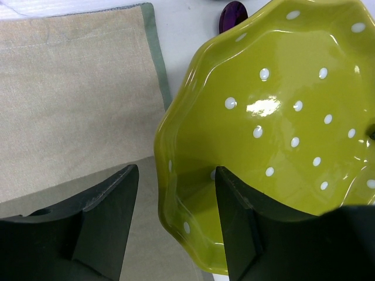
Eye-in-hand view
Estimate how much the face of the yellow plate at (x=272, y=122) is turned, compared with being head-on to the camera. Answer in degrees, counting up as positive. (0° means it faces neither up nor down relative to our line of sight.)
-12
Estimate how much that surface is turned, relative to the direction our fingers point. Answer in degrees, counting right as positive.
21
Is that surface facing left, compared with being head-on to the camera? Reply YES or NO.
NO
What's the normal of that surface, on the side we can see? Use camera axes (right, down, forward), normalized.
x=0.30, y=0.23, z=-0.92
